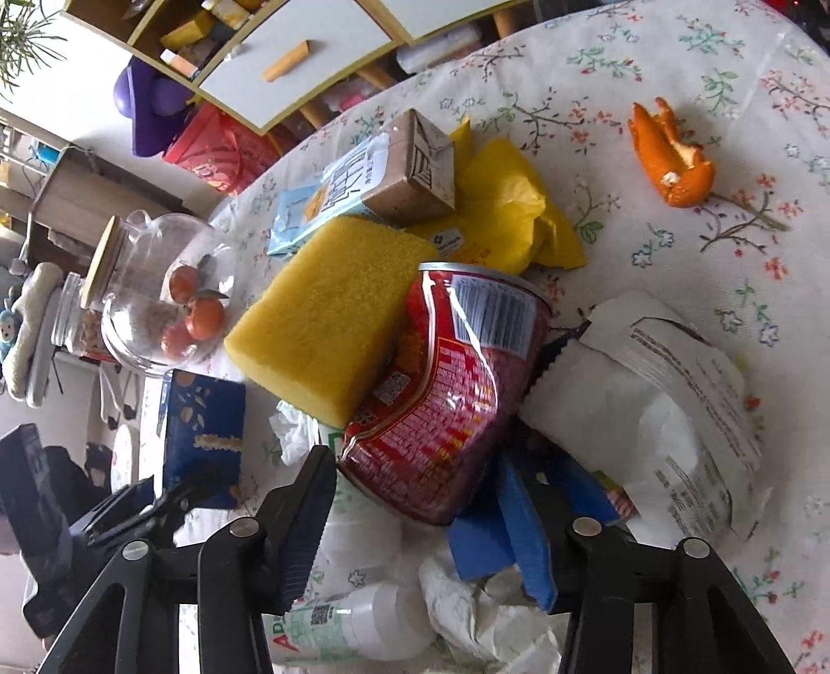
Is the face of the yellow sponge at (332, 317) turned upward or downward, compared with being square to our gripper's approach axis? upward
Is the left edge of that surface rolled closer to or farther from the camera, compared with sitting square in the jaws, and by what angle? closer to the camera by 1 degree
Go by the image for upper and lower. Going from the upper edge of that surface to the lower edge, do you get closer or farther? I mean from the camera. closer
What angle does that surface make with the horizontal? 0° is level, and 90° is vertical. 34 degrees
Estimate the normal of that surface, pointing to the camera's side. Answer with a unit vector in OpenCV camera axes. [0.02, -0.43, -0.90]
